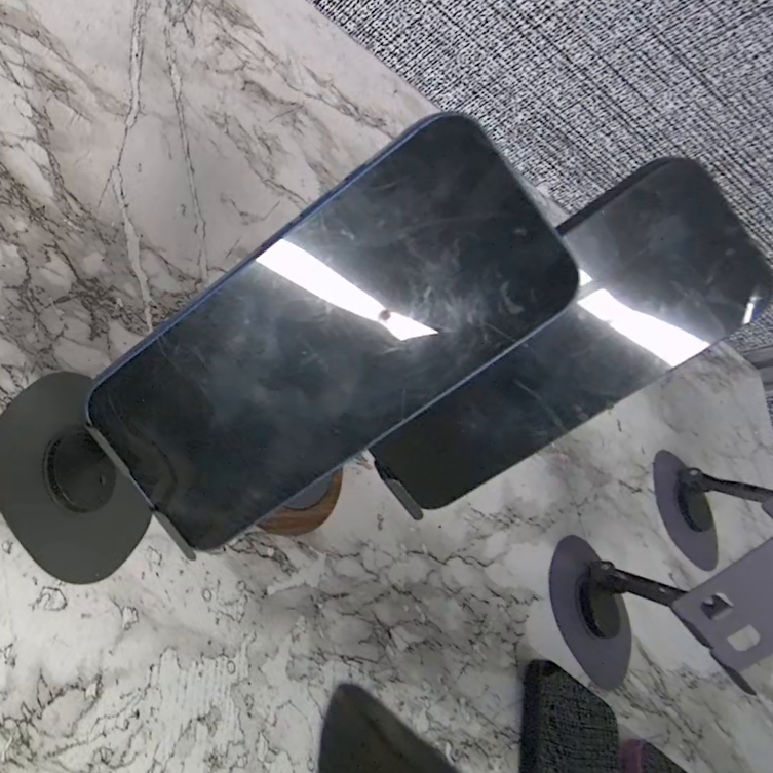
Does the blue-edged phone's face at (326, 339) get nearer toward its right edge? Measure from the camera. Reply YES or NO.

NO

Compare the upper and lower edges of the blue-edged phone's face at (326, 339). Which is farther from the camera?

Lower

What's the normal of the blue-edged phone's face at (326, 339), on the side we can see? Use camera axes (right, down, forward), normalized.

[0.36, 0.24, -0.90]

